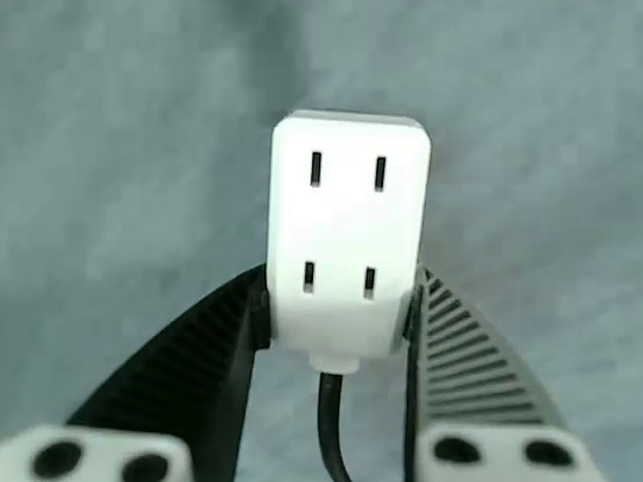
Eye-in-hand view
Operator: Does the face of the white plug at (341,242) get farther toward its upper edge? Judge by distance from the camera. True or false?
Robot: false
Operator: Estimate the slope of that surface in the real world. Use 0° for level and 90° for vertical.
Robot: 16 degrees
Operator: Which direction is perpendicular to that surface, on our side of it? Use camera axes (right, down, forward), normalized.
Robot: [-0.05, 0.47, -0.88]
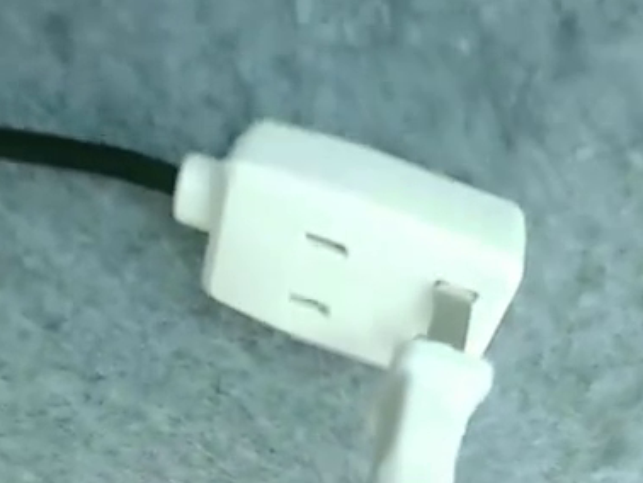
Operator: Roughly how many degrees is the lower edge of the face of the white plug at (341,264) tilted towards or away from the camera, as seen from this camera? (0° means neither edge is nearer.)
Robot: away from the camera by 34 degrees
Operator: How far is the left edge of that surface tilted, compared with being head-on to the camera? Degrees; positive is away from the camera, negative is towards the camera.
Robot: 14
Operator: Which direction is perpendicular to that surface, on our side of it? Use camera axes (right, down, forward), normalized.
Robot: [-0.22, 0.53, -0.82]
